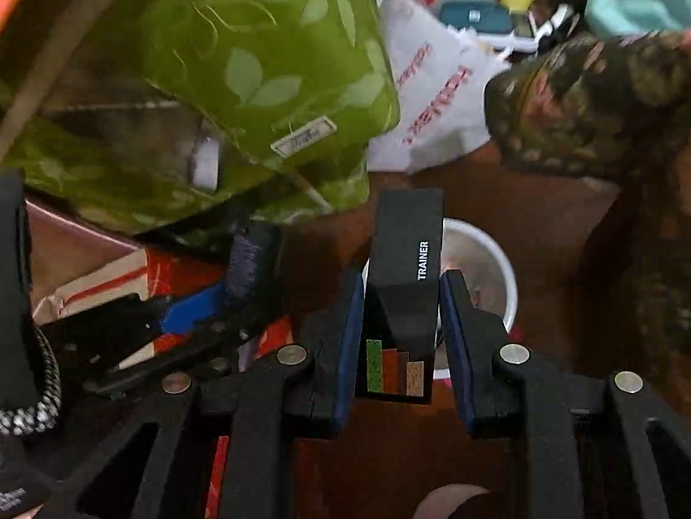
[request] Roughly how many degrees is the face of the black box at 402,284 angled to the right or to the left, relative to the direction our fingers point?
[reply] 7 deg left
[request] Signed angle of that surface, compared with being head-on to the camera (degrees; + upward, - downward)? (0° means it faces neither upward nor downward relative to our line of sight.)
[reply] 13
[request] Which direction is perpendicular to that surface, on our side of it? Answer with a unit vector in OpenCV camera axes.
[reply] (-0.21, -0.30, -0.93)
